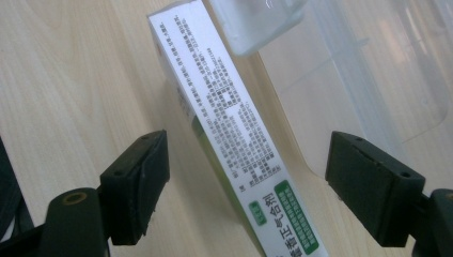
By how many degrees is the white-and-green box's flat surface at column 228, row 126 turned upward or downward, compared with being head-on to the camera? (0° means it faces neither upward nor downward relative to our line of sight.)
upward by 5 degrees

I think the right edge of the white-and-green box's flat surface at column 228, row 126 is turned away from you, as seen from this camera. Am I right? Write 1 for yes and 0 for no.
1

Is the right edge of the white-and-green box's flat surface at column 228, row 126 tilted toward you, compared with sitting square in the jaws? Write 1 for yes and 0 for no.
0

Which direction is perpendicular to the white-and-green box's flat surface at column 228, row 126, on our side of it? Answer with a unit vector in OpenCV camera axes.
(0.17, -0.08, -0.98)

